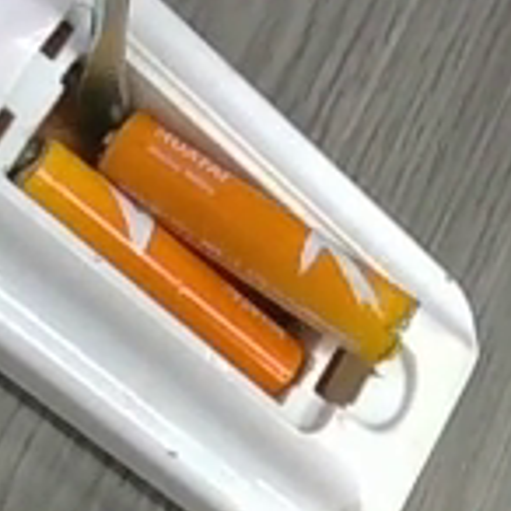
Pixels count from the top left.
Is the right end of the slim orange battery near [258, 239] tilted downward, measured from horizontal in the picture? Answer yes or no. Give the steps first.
Ends: right [402, 339]; left [112, 138]
Result: yes
